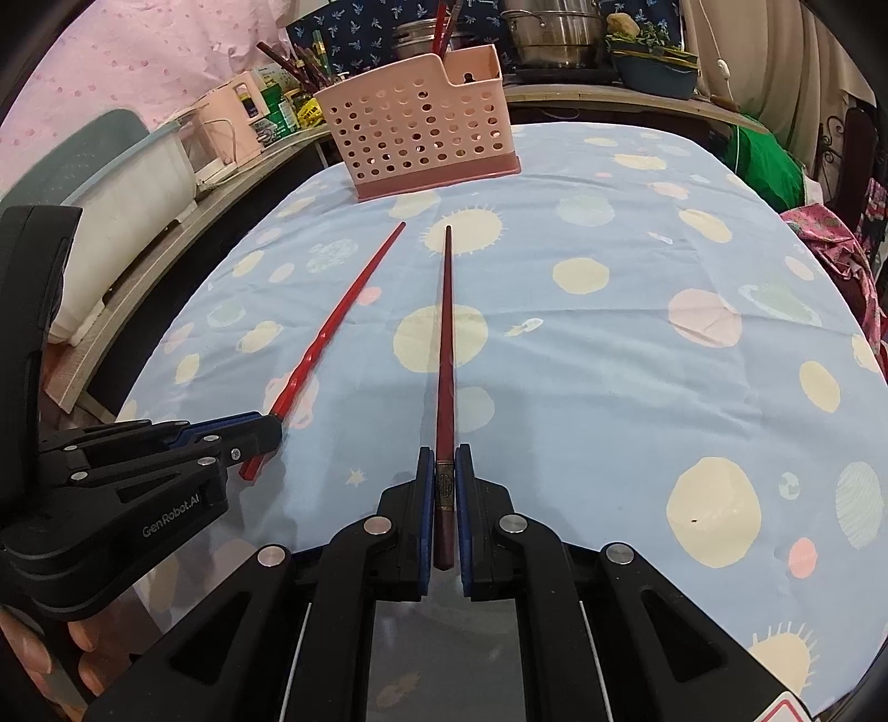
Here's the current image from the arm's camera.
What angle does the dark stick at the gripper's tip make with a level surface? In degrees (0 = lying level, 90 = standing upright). 6 deg
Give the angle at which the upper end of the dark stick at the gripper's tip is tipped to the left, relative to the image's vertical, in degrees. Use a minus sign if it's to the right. -1
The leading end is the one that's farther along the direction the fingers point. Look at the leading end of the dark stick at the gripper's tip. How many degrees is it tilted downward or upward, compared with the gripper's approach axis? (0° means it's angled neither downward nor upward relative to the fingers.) 32 deg up
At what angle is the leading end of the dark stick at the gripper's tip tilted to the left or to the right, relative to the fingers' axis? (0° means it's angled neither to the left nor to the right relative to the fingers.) 0 deg
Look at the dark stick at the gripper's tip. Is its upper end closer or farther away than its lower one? farther away
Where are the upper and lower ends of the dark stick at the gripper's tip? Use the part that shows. 448,225 and 444,570
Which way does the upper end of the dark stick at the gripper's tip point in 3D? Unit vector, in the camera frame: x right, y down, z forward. (0.01, -0.71, 0.71)
